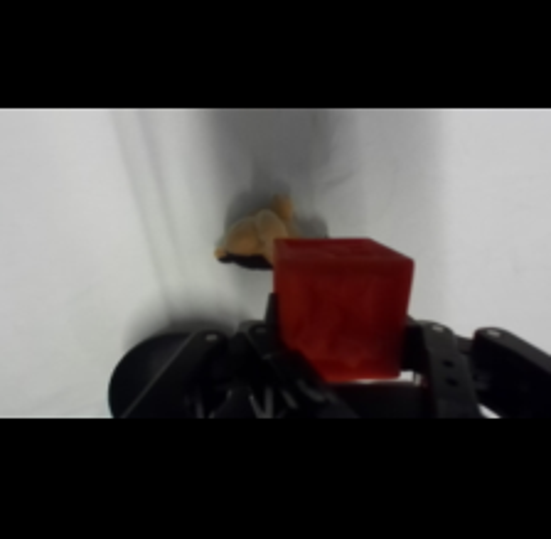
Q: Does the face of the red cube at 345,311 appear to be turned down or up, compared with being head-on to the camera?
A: down
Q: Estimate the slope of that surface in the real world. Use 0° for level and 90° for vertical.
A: 3°
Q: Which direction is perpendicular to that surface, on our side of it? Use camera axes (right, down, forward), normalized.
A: [0.03, 0.21, -0.98]
